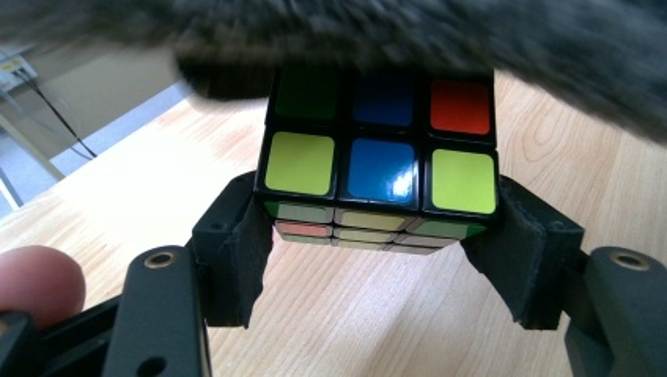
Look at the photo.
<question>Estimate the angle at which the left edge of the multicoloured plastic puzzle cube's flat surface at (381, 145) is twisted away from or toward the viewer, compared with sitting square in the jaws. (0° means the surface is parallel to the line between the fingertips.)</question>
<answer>toward the viewer by 1 deg</answer>
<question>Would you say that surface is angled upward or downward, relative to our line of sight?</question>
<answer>upward</answer>
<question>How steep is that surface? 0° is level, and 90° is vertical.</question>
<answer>36 deg</answer>
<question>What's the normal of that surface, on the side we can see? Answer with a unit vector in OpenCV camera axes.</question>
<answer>[0.01, -0.25, -0.97]</answer>
